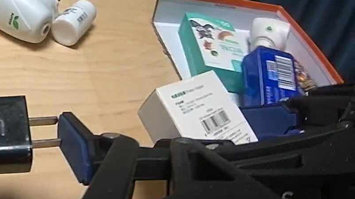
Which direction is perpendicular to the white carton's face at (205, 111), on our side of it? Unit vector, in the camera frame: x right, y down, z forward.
x=0.52, y=-0.54, z=-0.67
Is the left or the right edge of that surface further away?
Right.
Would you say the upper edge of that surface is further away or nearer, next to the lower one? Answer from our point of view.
Further away.
